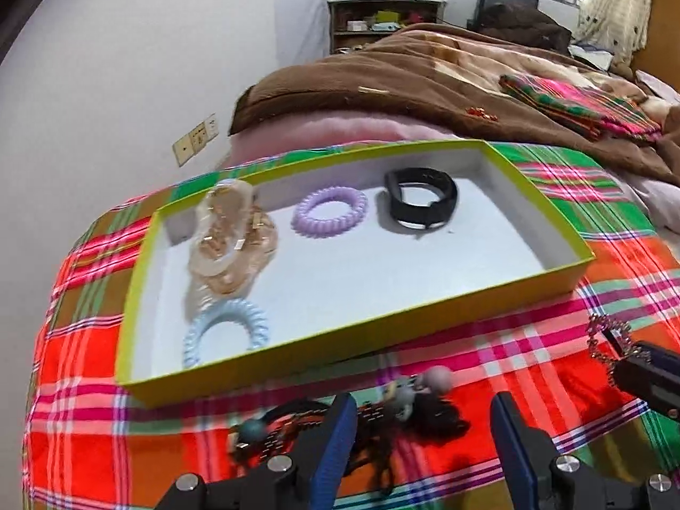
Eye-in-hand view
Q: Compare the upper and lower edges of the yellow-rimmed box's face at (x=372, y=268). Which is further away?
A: upper
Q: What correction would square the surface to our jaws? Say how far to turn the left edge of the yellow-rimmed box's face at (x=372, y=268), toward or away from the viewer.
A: turn it away from the viewer by 4°
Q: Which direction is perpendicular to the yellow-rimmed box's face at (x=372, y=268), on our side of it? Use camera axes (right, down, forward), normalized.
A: (-0.11, -0.70, -0.71)
